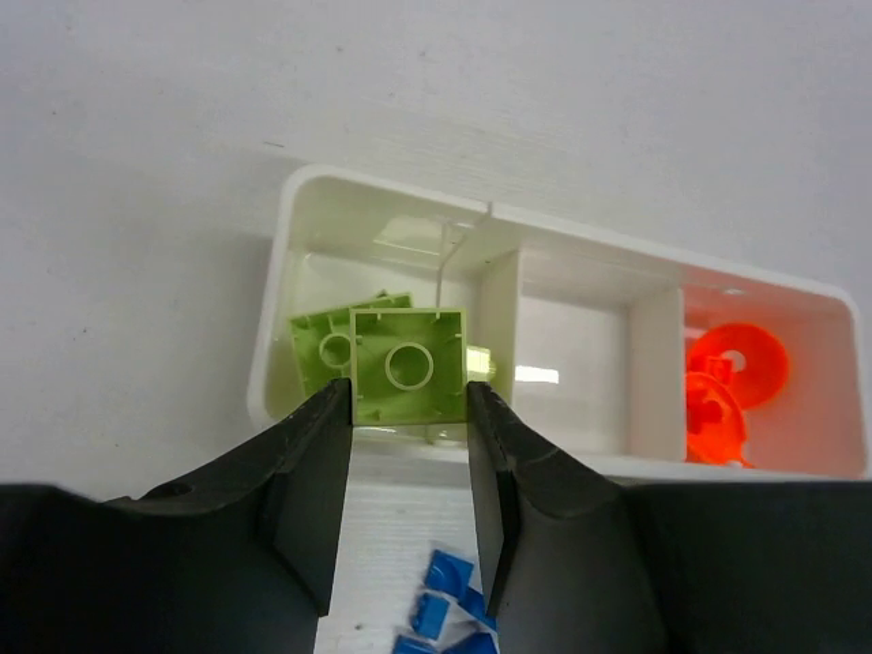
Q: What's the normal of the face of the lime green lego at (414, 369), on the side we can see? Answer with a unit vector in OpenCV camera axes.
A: [0.00, -0.10, -1.00]
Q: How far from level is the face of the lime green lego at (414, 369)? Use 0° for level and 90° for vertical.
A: 19°
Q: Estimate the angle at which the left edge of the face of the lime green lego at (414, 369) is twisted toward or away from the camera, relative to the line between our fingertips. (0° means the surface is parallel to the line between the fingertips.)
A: toward by 1°
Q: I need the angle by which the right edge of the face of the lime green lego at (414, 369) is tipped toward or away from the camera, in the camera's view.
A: toward by 2°
